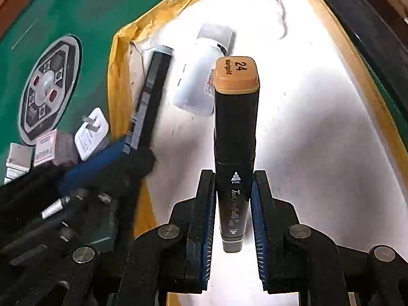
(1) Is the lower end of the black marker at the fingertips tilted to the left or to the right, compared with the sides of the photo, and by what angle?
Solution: left by 2°
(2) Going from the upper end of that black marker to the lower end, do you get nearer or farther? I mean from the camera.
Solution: farther
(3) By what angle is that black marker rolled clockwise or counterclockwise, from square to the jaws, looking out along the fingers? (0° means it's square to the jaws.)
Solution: 0°
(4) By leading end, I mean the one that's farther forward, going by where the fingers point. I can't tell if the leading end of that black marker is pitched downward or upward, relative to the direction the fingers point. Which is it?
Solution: down
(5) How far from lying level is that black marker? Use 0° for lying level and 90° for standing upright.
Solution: 51°
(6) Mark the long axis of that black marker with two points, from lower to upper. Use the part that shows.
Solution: (232, 252) and (237, 56)
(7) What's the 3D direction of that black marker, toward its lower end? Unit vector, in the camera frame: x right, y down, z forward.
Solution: x=0.05, y=0.71, z=0.70
